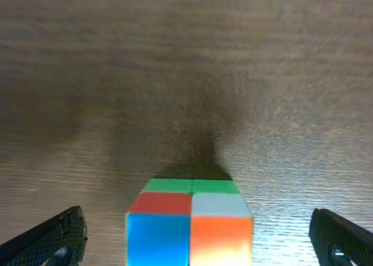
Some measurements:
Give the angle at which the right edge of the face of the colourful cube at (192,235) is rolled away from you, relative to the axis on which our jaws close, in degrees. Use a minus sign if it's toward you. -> 2
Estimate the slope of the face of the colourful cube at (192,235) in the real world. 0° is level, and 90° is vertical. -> 5°
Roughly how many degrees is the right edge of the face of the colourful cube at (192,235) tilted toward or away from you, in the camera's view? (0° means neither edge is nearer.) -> 1° toward
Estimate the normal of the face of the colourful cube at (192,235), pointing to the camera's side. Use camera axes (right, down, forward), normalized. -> (-0.04, 0.01, -1.00)
